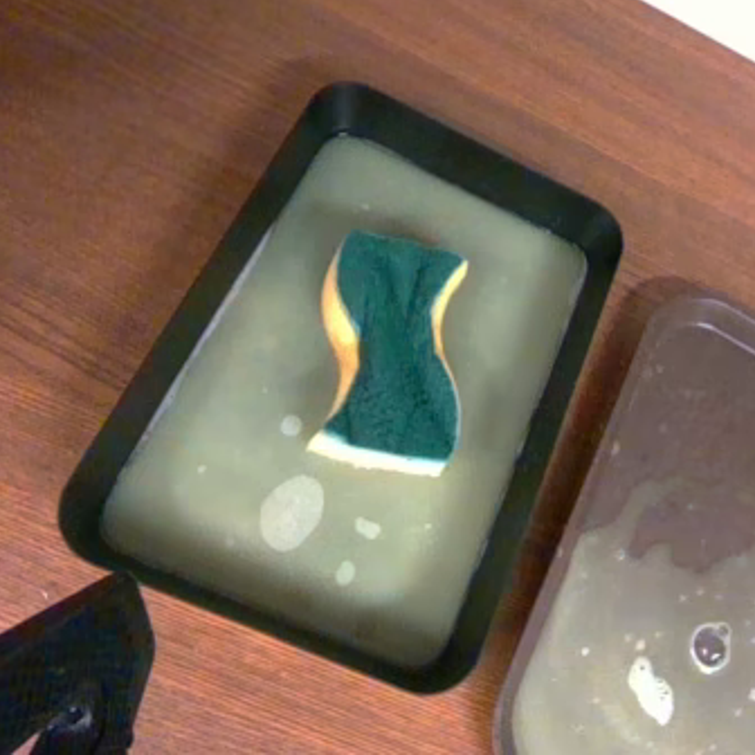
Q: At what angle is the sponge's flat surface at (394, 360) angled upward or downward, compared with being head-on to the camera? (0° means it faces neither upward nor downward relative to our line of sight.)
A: Up by 16°
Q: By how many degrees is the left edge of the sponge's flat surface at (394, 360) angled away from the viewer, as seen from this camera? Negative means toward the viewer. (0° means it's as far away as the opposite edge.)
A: -7
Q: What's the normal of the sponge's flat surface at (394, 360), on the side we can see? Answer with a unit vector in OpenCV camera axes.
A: [0.10, -0.25, -0.96]
